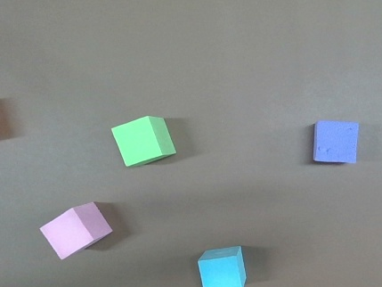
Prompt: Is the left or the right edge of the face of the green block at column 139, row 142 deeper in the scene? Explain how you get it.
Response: Normal (right, down, forward): [-0.31, 0.05, -0.95]
Result: left

